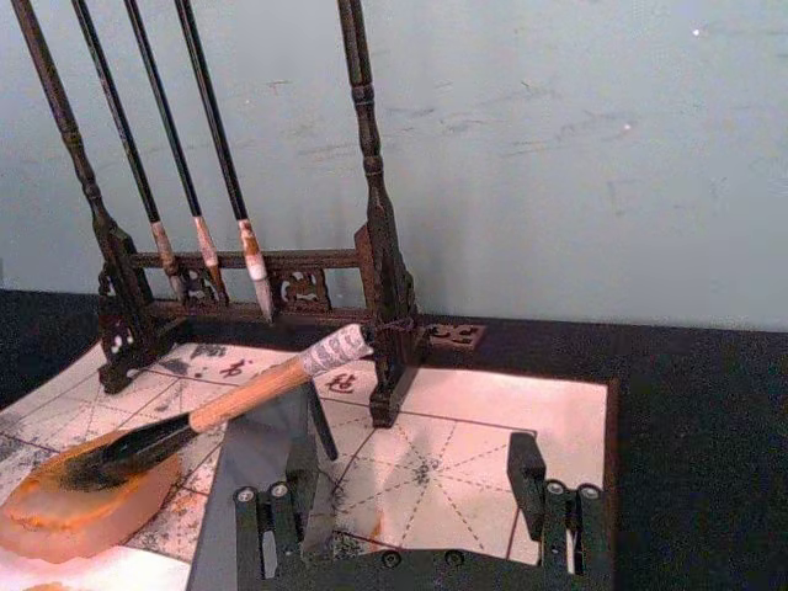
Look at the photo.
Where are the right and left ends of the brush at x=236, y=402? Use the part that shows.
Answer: x=373, y=331 and x=64, y=491
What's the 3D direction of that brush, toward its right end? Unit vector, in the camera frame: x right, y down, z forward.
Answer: x=0.81, y=-0.44, z=-0.37
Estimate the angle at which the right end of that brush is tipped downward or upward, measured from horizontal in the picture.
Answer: 27 deg up.
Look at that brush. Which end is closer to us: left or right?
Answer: Right.
